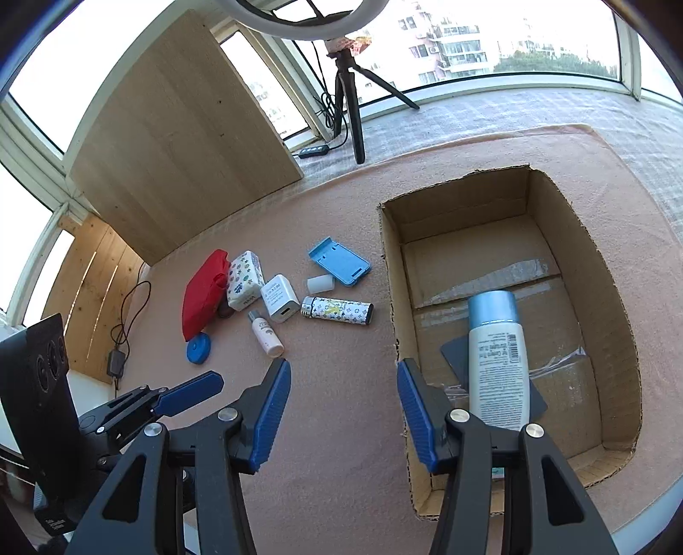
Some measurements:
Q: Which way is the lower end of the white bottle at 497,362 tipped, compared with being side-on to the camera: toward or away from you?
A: toward
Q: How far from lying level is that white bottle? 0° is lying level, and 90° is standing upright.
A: 4 degrees
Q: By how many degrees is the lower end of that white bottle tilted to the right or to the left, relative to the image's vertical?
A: right by 6 degrees
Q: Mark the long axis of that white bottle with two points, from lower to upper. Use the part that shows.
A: 501,433 and 486,292
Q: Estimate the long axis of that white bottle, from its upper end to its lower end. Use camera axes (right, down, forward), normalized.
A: (-0.09, 0.82, -0.56)
